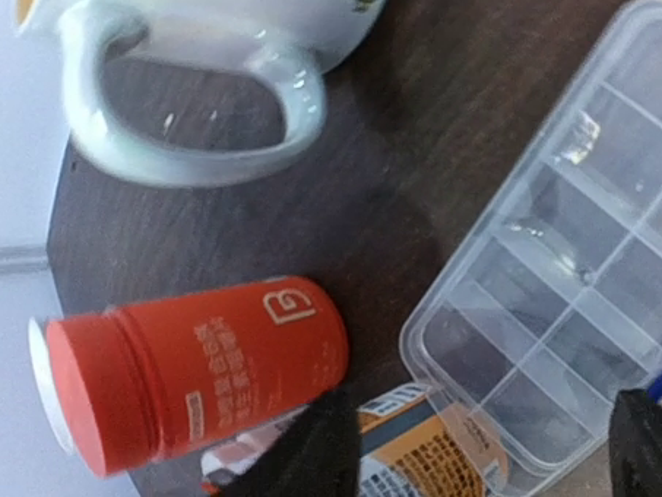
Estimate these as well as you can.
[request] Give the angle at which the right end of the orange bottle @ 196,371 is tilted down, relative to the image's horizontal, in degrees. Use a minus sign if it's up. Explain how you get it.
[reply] Ends: right 342,324; left 45,411
Result: -16
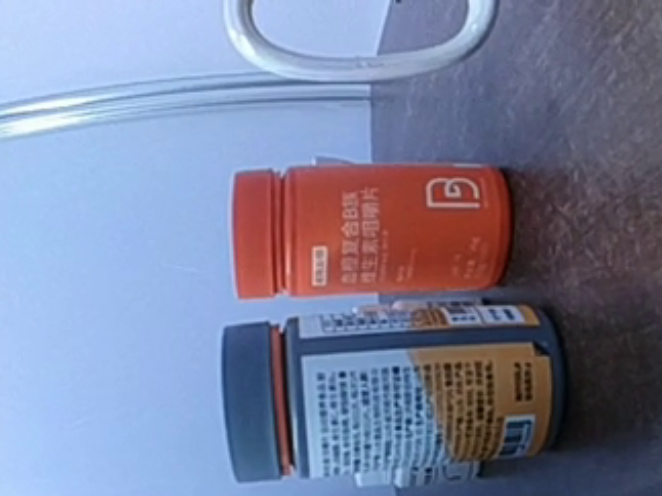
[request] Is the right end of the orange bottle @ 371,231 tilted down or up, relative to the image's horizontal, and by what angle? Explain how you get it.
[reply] Ends: right 510,230; left 232,239
Result: up by 2°
